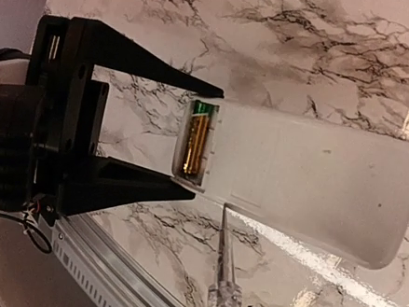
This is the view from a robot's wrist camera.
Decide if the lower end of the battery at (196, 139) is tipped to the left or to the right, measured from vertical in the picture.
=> to the left
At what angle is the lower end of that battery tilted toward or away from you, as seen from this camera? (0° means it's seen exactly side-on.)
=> 4 deg away from me
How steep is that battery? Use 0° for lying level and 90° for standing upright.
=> 2 deg
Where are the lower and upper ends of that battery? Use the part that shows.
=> (189, 176) and (204, 102)
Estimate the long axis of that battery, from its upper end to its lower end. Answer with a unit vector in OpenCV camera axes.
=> x=-0.20, y=0.97, z=0.11
